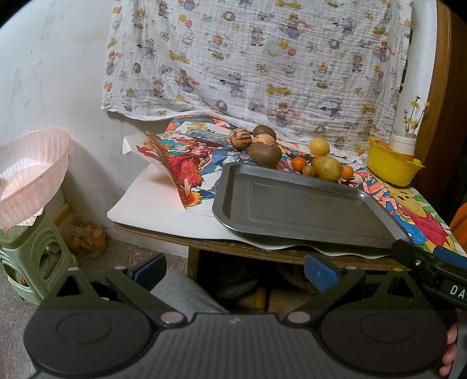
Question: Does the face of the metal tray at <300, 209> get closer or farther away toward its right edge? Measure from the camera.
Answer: Farther away

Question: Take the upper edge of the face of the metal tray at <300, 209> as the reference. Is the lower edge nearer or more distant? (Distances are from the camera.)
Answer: Nearer

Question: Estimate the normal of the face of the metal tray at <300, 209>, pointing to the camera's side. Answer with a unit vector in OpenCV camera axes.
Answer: [0.17, -0.87, -0.47]

